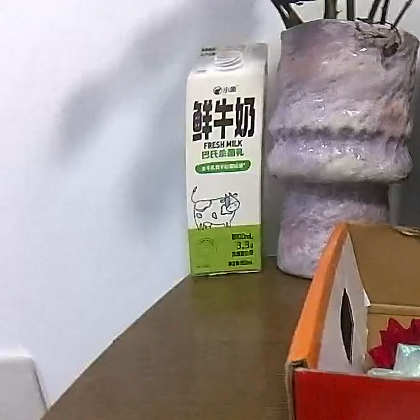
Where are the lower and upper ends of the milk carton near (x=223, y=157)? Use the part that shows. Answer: (x=224, y=273) and (x=230, y=44)
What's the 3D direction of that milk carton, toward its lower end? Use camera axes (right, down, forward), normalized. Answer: (0.05, 0.99, 0.14)
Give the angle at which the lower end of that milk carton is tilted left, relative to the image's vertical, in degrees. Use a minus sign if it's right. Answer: 1
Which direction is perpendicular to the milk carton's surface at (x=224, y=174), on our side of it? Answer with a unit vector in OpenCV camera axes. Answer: (-0.16, 0.15, -0.98)
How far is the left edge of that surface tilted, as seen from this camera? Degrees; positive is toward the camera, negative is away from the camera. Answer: -8
